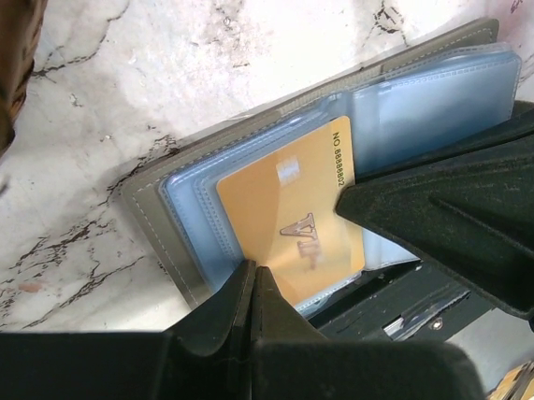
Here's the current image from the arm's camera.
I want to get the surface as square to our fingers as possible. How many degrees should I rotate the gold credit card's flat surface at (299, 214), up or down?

turn it 16° down

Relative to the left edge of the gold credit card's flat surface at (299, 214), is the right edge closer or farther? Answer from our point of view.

farther

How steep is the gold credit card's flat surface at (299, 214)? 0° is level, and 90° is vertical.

3°

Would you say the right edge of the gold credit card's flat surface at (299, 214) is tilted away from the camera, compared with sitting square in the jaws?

yes

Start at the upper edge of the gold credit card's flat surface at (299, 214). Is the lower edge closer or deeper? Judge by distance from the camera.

deeper

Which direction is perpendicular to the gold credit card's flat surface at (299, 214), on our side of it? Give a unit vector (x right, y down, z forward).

x=0.39, y=0.45, z=-0.81

